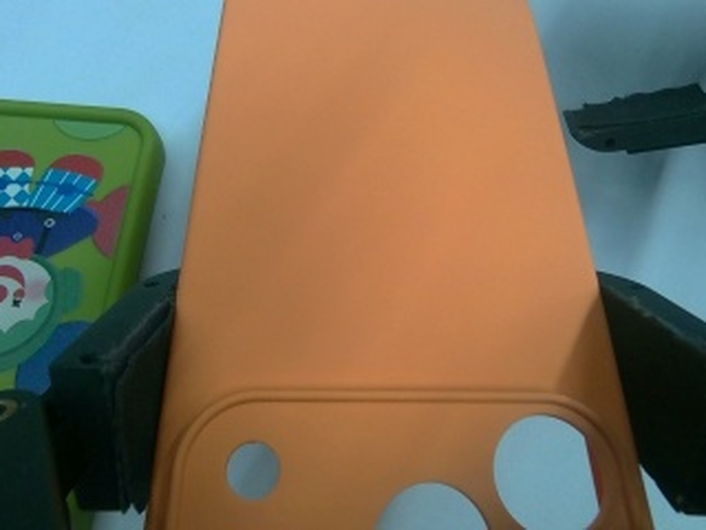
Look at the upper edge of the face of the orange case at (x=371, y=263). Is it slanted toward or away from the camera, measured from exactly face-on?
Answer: away
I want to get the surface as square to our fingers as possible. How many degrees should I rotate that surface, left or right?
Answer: turn it left by 3°
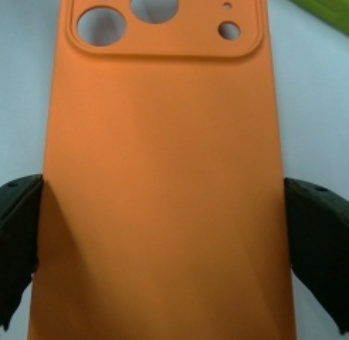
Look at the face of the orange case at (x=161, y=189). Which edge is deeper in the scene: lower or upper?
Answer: upper
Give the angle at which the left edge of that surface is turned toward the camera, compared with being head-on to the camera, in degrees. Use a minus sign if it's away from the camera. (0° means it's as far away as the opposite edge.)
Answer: 5
